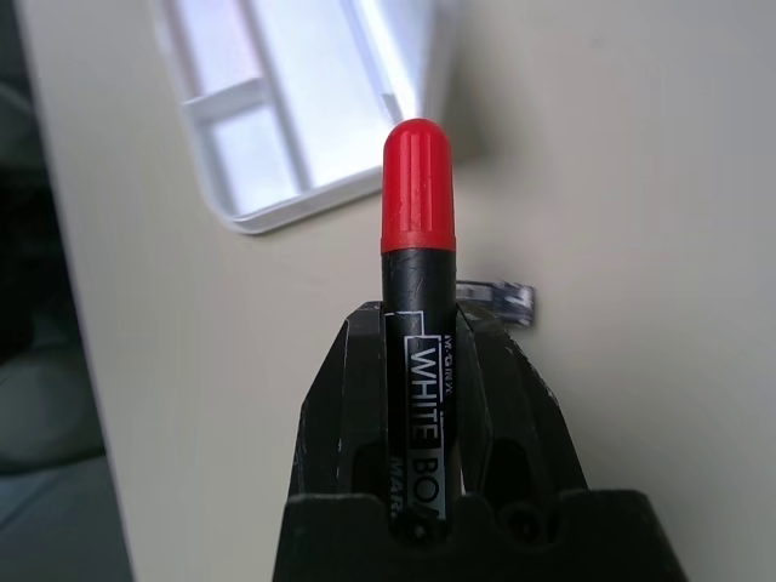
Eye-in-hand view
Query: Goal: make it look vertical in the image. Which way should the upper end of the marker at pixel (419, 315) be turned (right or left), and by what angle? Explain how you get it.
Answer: Ends: upper (417, 119); lower (421, 519)
Result: turn it right by 1 degree
